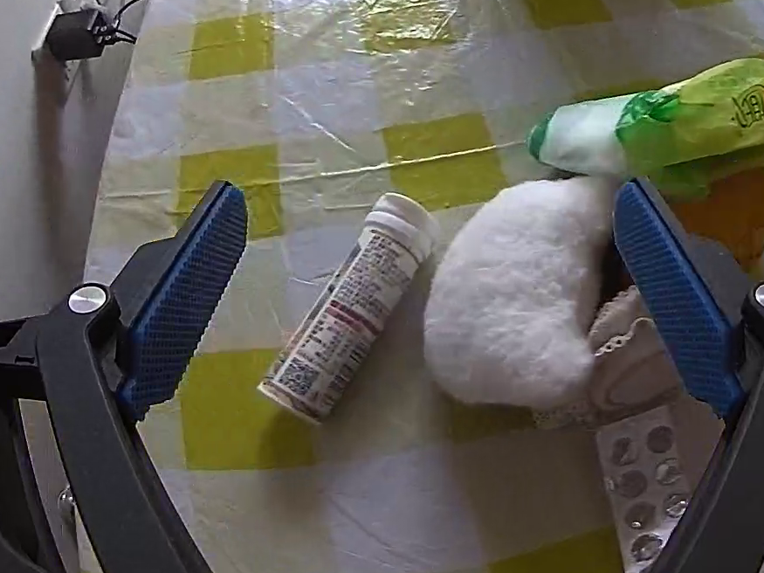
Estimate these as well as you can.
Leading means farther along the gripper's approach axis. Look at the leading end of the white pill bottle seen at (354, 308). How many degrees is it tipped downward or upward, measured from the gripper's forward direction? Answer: Upward by 30°
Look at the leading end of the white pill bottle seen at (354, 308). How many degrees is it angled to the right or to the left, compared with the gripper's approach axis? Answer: To the right by 32°
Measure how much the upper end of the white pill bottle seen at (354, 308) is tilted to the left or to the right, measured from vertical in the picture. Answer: To the right by 33°
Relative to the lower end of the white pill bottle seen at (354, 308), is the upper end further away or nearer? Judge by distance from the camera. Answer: Further away
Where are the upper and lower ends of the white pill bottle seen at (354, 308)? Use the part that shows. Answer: (420, 204) and (286, 410)
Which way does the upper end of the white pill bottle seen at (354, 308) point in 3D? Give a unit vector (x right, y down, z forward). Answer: [0.51, -0.82, 0.26]
